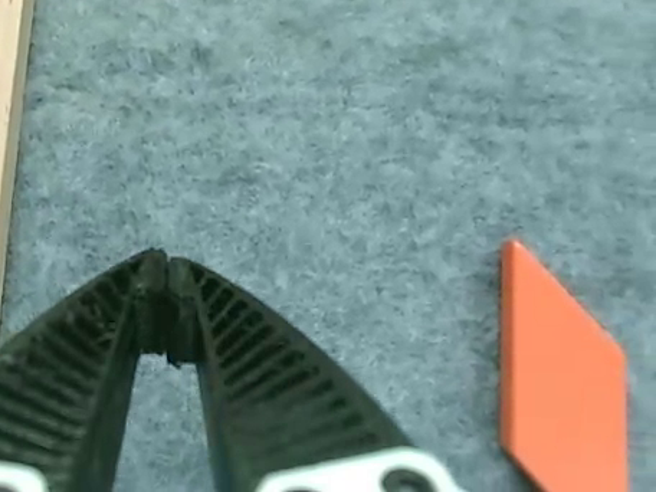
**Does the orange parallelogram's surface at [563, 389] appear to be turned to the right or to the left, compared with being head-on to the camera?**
right

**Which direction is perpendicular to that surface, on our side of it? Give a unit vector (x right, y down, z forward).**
[0.11, -0.07, -0.99]

